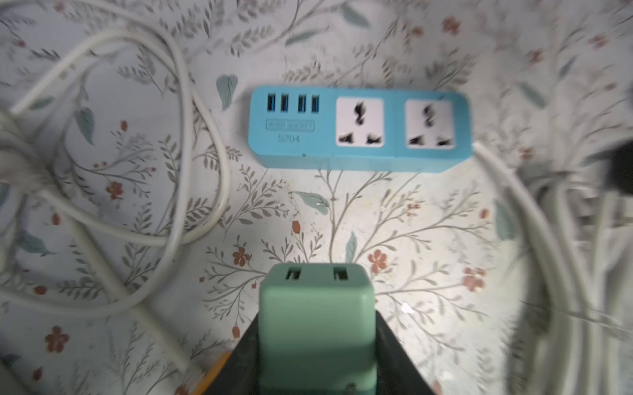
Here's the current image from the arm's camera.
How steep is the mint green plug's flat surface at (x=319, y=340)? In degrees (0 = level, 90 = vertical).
10 degrees

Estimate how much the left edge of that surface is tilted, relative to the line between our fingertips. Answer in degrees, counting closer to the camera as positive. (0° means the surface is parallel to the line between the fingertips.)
1

